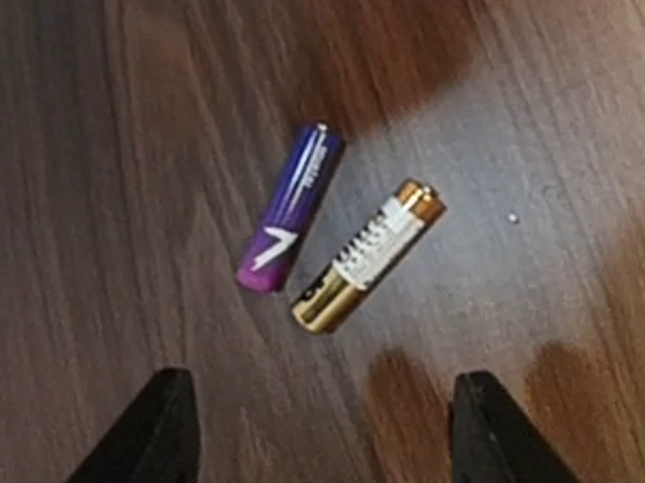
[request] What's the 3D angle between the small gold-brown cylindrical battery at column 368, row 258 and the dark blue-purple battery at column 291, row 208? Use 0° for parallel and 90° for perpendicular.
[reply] 21°
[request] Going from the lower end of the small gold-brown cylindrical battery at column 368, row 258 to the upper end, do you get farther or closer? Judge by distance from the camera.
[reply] Closer
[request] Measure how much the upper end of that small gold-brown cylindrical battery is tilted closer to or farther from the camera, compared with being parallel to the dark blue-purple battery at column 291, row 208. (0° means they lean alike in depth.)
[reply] 7° closer
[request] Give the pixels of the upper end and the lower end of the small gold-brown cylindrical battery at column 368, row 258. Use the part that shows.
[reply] column 432, row 189 and column 303, row 326
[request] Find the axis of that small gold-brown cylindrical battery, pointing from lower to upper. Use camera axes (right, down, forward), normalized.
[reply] (0.66, -0.72, -0.19)
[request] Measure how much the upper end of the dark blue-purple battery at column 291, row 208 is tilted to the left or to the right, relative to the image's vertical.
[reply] 23° right
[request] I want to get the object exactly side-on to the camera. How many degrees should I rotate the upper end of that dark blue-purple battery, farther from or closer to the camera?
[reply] Turn it 1° farther from the camera
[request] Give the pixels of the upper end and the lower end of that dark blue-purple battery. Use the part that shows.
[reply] column 326, row 125 and column 255, row 291
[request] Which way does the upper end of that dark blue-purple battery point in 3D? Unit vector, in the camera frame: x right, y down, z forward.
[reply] (0.39, -0.92, -0.04)
